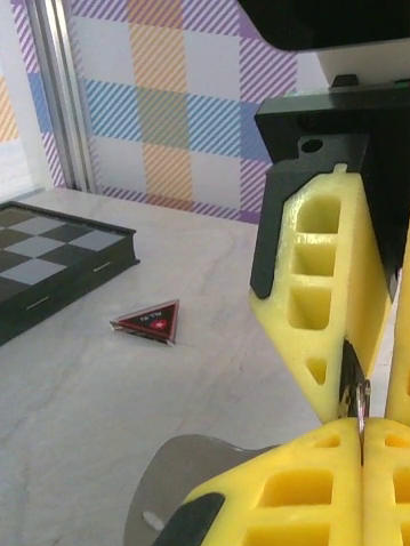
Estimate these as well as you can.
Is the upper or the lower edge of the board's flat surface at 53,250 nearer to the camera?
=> The lower edge
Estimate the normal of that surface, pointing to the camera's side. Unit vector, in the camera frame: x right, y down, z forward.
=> x=-0.04, y=-0.87, z=-0.49
